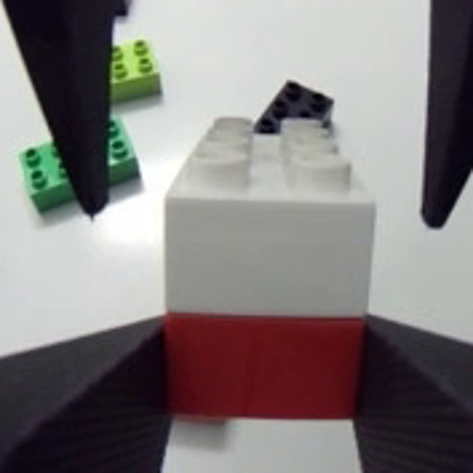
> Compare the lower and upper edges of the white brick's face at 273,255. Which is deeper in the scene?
Lower.
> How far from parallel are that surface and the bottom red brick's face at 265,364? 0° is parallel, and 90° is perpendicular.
3°.
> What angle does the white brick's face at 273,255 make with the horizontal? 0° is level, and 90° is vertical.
51°.
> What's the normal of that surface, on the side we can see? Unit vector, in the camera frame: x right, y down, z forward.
(-0.04, 0.39, -0.92)
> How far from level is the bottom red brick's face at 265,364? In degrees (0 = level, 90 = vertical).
48°.
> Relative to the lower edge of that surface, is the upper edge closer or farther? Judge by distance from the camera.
Closer.
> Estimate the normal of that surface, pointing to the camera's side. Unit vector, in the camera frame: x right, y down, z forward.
(-0.02, 0.34, -0.94)
